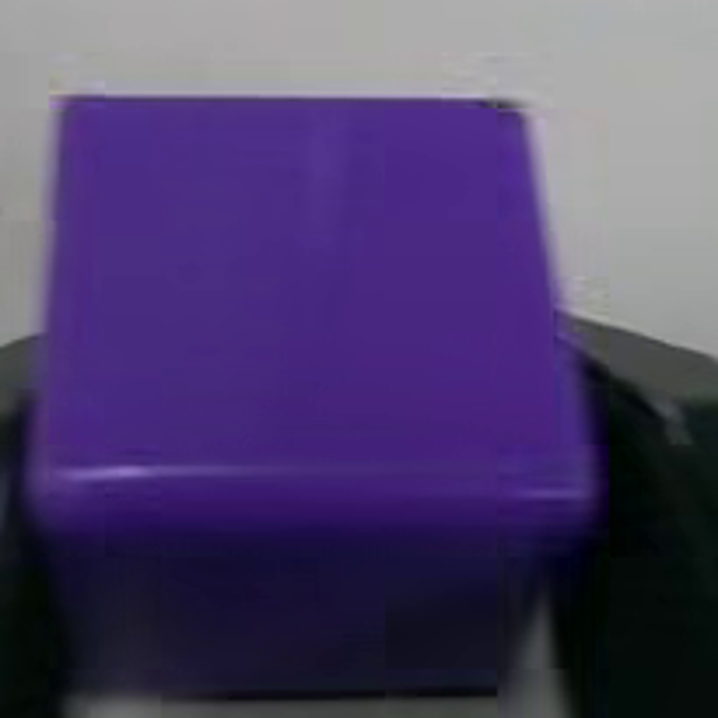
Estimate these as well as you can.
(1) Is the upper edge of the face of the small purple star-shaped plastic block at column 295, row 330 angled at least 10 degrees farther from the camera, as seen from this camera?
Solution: yes
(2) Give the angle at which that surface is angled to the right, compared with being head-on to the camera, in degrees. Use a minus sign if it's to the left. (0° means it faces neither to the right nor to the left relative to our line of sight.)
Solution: 6
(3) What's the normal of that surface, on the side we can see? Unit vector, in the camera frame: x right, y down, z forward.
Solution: [0.13, -0.49, -0.86]
